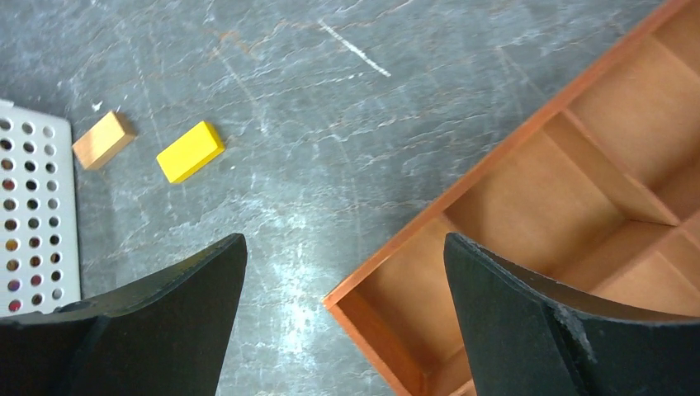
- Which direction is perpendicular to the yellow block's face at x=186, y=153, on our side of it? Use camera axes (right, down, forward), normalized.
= (-0.21, 0.04, -0.98)
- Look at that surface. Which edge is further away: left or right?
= Left.
